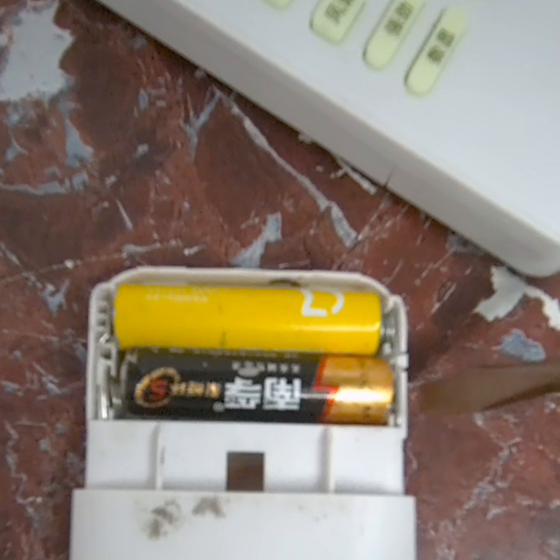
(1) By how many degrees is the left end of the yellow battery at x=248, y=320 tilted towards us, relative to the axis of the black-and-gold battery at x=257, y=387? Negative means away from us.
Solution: -1
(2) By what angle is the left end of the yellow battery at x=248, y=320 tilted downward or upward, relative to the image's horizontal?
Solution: Up by 3°
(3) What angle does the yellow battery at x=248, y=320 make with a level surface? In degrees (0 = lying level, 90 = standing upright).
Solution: 3°
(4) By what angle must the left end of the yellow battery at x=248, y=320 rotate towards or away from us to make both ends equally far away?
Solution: 0°
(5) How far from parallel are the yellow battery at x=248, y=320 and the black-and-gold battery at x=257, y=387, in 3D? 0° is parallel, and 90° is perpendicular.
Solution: 1°
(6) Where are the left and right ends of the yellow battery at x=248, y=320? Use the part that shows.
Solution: x=113, y=312 and x=381, y=327
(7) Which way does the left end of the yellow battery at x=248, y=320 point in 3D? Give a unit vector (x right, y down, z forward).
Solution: [-1.00, -0.06, -0.05]
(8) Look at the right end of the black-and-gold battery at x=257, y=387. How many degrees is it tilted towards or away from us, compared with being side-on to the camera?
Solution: Away by 2°
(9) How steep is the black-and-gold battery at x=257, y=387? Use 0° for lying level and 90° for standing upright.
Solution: 2°
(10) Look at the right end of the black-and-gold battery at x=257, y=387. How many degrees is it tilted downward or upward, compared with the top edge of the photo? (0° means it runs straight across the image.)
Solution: Down by 3°
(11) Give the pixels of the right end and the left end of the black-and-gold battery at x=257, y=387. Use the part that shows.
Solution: x=394, y=393 and x=121, y=381
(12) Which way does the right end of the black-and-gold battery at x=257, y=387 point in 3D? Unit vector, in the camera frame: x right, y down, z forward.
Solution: [1.00, 0.05, 0.07]
